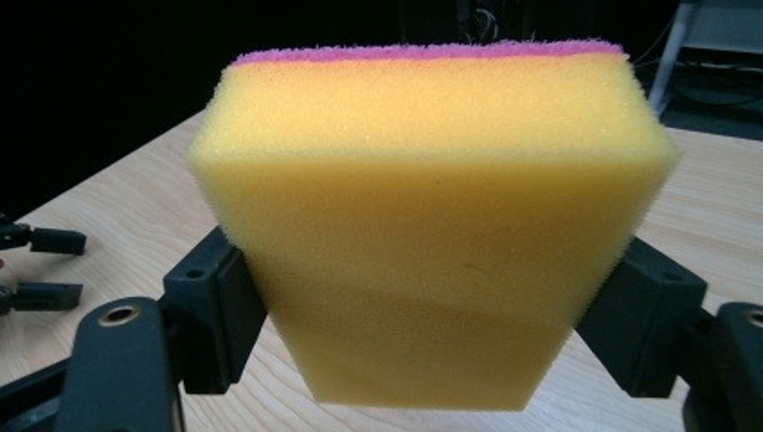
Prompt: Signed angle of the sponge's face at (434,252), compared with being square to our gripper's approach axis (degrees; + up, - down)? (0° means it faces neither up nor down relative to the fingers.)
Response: -30

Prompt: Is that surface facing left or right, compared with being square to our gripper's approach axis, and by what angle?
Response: Left by 5 deg

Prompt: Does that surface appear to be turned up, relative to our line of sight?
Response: No

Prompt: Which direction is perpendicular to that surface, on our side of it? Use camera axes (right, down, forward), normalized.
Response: x=-0.08, y=0.74, z=-0.66

